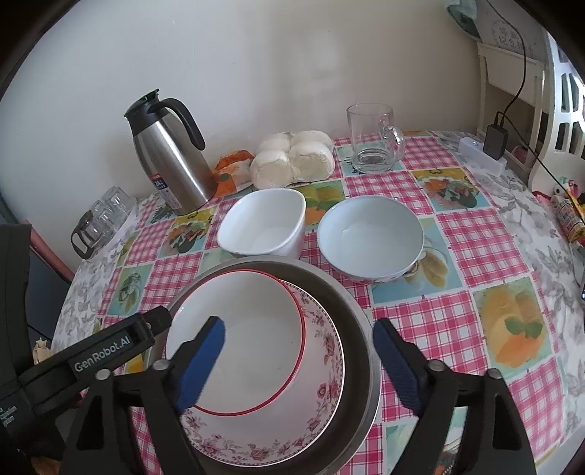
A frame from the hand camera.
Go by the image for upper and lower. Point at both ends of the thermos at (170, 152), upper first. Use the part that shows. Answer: (146, 94) and (197, 209)
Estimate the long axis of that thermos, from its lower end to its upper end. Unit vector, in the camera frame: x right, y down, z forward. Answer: [-0.22, -0.75, -0.62]
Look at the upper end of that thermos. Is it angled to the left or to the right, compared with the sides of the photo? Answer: left
